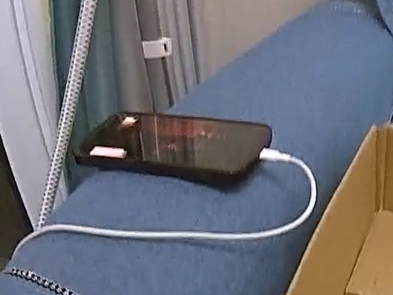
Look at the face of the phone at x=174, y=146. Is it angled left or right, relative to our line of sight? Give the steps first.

Normal (right, down, forward): [-0.13, -0.86, -0.50]
Result: Left

